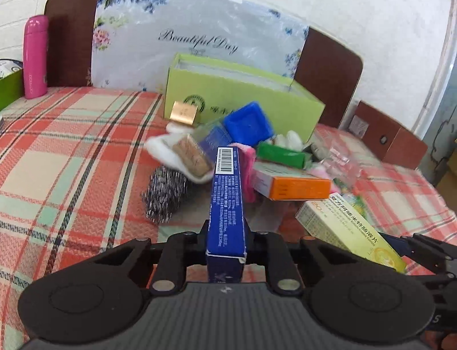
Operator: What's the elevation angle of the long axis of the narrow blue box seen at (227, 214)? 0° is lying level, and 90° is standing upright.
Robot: 4°
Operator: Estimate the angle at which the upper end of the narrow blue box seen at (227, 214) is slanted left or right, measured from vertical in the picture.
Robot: 0°
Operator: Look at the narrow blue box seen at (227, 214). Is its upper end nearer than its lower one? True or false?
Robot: false
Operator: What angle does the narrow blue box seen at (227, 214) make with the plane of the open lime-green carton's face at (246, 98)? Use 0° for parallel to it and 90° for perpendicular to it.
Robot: 80°
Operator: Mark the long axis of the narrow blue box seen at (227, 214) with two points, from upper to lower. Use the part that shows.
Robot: (227, 146) and (227, 283)
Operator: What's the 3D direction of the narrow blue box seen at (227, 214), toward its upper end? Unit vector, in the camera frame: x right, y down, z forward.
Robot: (0.00, -0.58, 0.82)
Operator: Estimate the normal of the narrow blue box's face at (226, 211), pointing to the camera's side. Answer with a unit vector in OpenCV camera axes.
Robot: (0.00, -0.83, -0.55)
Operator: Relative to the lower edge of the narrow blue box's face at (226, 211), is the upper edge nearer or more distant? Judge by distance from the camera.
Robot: more distant
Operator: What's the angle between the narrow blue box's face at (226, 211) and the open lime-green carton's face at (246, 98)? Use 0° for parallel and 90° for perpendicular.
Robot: 81°
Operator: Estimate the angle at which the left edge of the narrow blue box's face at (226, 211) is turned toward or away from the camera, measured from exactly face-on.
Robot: 0°
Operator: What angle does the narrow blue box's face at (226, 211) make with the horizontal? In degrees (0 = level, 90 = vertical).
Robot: 16°
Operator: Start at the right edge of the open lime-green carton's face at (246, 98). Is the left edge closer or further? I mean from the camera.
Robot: closer
